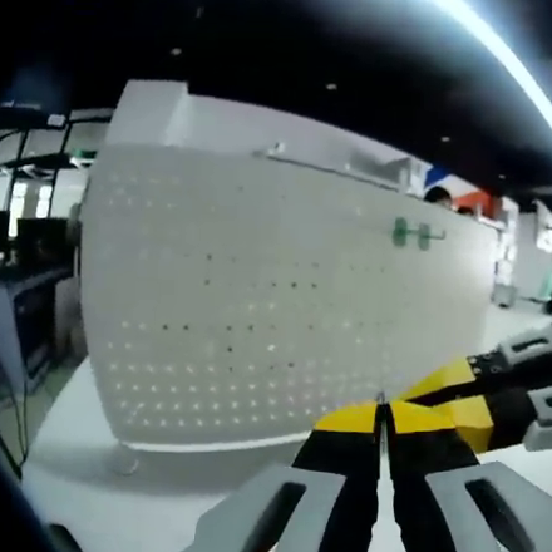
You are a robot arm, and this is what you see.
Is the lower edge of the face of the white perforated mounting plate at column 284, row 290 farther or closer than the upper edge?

Farther.

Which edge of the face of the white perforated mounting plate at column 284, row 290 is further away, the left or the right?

The right edge.

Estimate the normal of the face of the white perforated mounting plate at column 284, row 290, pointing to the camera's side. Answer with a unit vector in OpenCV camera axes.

[0.25, 0.12, -0.96]

